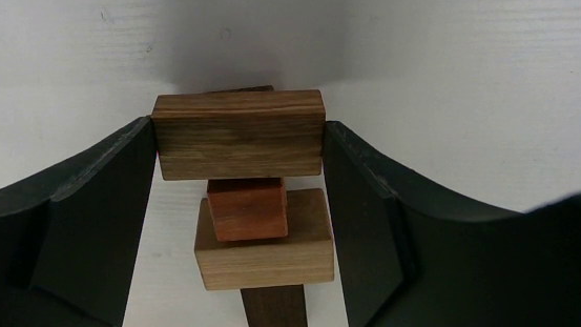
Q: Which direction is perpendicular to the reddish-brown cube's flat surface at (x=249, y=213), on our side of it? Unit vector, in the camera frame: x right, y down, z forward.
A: x=0.08, y=0.65, z=-0.76
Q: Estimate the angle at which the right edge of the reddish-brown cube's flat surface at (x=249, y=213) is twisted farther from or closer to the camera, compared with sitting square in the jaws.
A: Farther by 1°.
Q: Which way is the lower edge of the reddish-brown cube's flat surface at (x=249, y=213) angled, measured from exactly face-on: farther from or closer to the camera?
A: Farther.
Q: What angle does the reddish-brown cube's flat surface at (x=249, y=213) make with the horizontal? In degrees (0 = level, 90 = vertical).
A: 2°.
